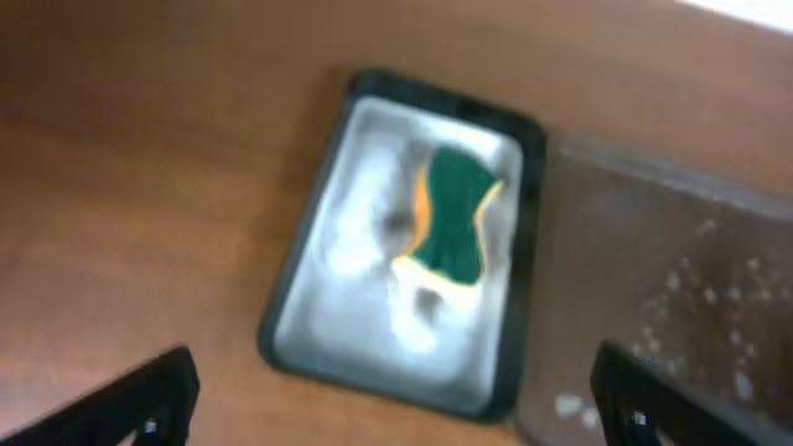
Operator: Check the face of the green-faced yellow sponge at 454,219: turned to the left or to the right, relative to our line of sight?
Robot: right
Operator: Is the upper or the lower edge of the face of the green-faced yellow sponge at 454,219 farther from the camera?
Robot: upper
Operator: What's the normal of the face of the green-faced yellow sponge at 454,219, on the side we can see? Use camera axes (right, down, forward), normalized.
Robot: [0.16, -0.37, -0.92]
